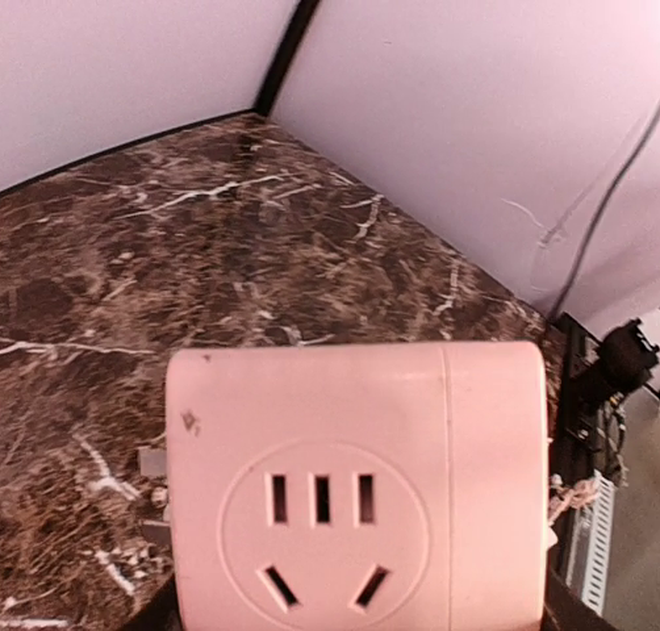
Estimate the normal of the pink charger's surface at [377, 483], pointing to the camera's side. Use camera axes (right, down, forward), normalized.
(-0.04, -0.18, -0.98)
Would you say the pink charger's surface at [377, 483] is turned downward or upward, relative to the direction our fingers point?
upward
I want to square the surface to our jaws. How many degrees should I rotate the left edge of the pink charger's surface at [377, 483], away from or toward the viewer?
turn it away from the viewer by 2°
